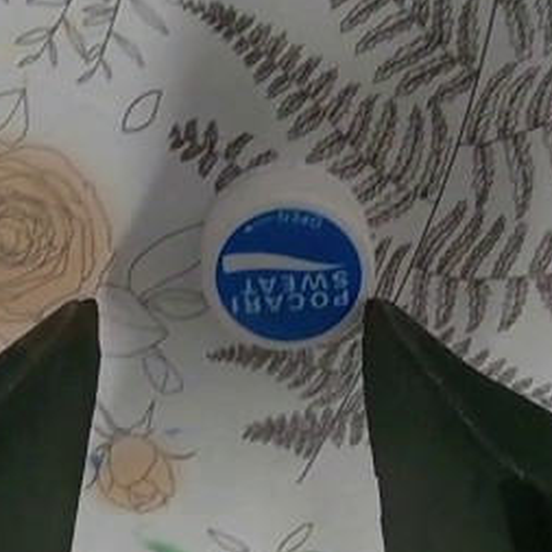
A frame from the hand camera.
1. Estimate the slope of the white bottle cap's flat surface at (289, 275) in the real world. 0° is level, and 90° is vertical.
8 degrees
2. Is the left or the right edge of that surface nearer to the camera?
left
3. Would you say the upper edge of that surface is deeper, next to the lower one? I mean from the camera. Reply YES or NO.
NO
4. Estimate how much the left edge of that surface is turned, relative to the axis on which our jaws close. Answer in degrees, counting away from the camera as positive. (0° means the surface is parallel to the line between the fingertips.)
-5
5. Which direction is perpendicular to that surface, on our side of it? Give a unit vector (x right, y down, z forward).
x=0.13, y=0.34, z=-0.93
